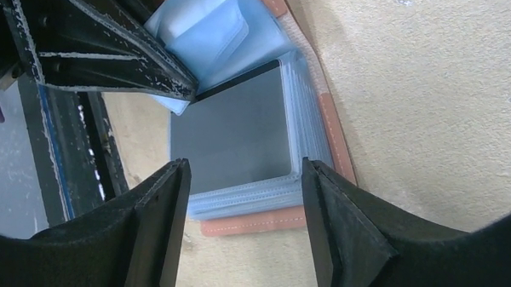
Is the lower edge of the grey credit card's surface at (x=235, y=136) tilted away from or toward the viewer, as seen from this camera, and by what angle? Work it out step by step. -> Normal (right, down, forward): x=-0.64, y=-0.06, z=-0.76
Result: Toward the viewer by 6 degrees
